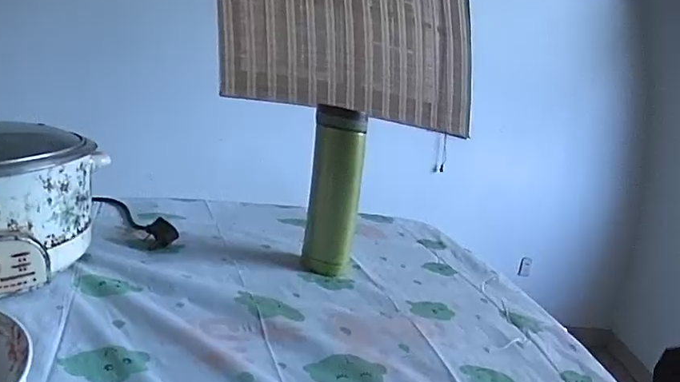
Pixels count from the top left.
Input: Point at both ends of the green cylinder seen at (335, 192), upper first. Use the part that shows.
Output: (343, 109) and (322, 274)
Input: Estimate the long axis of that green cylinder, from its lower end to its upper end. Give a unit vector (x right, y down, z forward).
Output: (0.17, -0.97, -0.17)
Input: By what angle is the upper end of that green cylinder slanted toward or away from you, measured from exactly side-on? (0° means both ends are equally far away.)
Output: 10° toward
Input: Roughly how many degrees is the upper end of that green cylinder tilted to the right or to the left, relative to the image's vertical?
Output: 7° right
